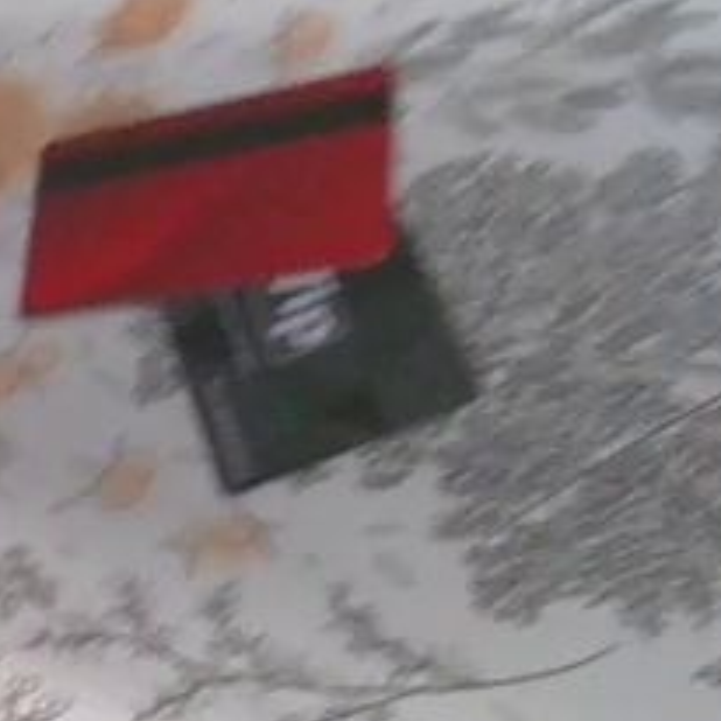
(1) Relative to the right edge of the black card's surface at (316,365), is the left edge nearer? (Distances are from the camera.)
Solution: Nope.
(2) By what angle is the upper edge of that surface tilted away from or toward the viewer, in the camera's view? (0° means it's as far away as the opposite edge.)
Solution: 32° away from the viewer.
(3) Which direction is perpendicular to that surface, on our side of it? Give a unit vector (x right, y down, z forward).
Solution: (-0.22, -0.51, -0.83)
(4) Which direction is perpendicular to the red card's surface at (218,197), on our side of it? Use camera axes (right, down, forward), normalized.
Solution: (-0.22, -0.51, -0.83)
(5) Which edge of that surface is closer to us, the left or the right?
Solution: The right edge.
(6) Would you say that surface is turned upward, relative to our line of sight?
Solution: Yep.
